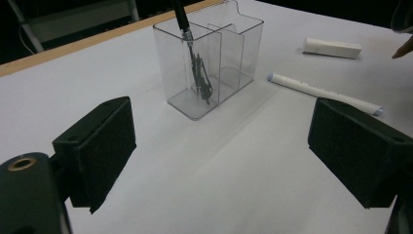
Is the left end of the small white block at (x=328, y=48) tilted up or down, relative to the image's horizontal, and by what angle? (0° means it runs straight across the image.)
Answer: 7° up.
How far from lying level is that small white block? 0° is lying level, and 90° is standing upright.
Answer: 3°.
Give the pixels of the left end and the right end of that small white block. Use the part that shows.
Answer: (x=298, y=44) and (x=360, y=52)
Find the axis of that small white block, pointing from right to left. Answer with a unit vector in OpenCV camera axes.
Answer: (-0.98, -0.17, 0.14)
